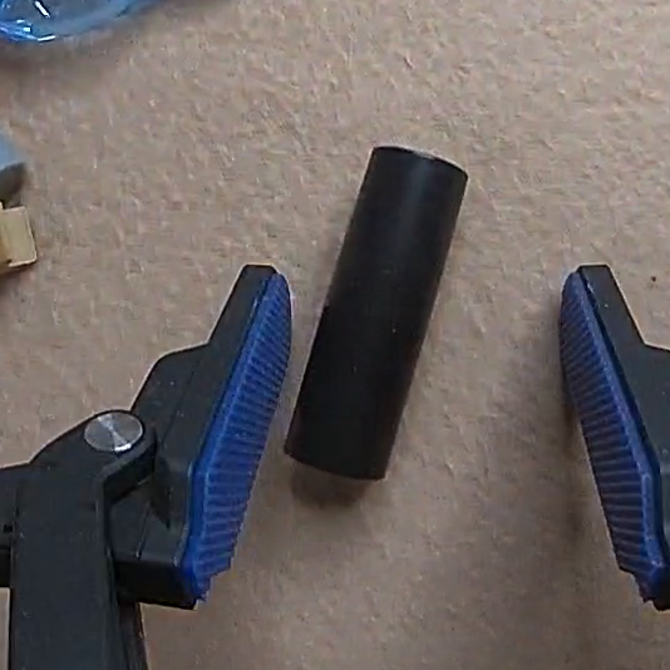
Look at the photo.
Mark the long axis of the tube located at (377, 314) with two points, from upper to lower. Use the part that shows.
(429, 154) and (324, 473)
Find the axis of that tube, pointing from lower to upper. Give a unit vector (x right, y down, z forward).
[0.32, -0.95, -0.06]
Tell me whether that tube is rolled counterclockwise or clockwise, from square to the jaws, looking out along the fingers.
clockwise
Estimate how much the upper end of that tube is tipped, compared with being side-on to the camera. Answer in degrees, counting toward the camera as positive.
1
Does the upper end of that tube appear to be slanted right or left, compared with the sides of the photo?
right
